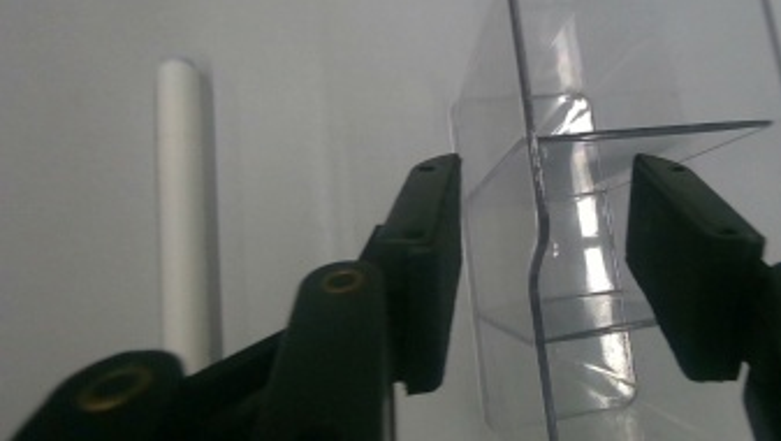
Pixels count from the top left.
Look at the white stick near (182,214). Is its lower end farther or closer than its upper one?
Closer
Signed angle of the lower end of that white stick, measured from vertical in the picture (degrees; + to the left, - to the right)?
-2
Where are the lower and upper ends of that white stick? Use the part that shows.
(188,373) and (178,61)
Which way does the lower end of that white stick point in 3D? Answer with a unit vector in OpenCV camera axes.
(0.12, 0.99, -0.10)
